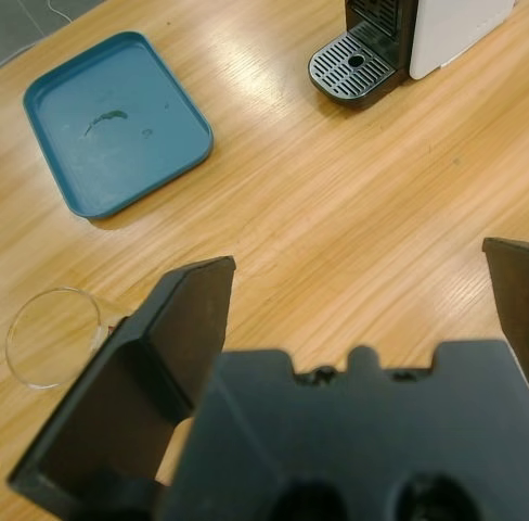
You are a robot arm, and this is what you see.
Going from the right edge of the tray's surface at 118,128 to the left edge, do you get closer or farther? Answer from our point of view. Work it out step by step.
Normal (right, down, forward): (-0.27, -0.33, -0.90)
Result: Farther
